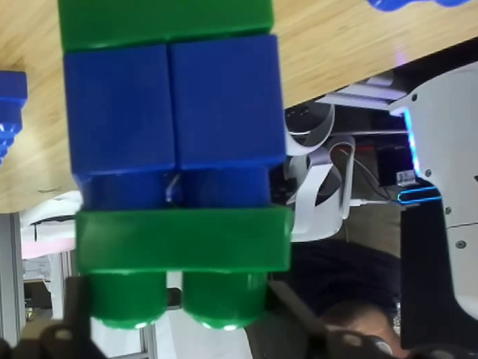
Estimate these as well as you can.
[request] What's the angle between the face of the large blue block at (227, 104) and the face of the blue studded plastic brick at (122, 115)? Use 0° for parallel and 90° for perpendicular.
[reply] 1°.
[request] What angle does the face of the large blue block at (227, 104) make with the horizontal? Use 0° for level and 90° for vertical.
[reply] 82°.
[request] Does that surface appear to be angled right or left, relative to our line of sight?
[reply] Right.
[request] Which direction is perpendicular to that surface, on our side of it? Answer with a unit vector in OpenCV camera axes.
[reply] (0.20, -0.06, -0.98)
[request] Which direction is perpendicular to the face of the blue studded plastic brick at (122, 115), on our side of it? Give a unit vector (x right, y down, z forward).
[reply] (0.20, -0.04, -0.98)
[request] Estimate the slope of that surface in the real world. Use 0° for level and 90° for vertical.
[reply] 81°.
